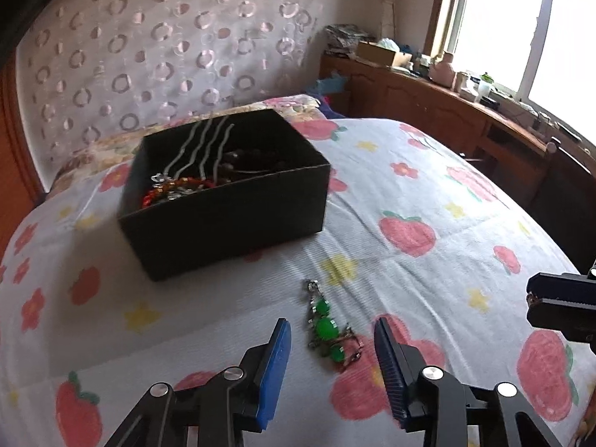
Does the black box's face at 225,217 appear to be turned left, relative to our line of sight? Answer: No
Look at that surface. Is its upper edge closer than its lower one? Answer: Yes
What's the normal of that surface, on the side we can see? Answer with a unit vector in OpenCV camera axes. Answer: x=0.38, y=0.63, z=-0.68
